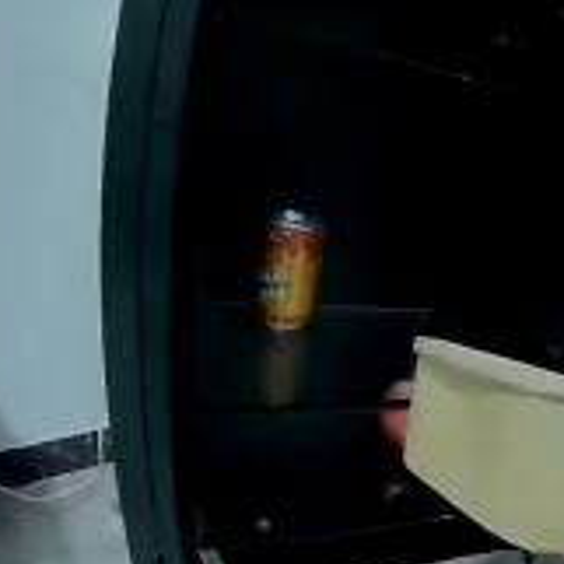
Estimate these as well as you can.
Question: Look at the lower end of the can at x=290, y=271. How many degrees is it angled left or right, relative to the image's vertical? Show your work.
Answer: Ends: lower x=282, y=331; upper x=299, y=211
Result: left by 8°

